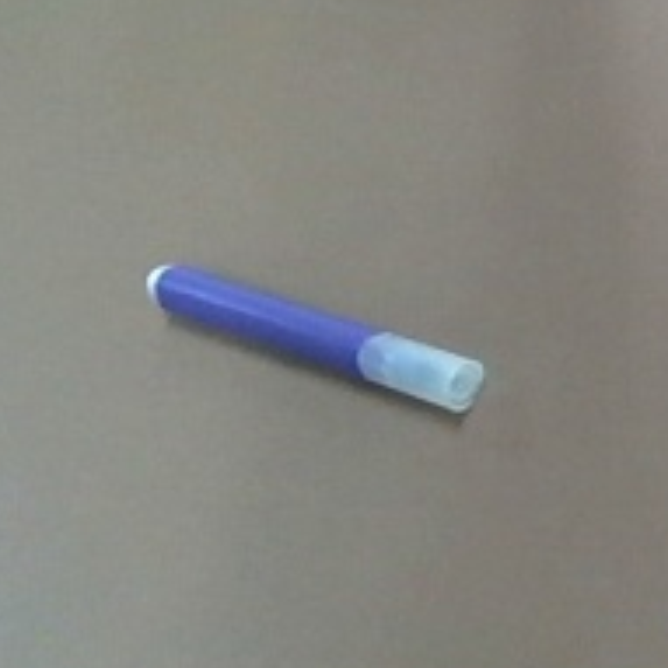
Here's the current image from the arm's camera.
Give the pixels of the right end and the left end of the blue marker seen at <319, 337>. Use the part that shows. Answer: <478, 391> and <147, 279>
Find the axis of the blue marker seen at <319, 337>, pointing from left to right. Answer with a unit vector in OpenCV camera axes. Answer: x=0.68, y=0.26, z=-0.68
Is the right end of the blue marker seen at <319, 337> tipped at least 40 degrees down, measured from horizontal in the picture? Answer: Nope
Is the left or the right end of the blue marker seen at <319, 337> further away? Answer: The left end
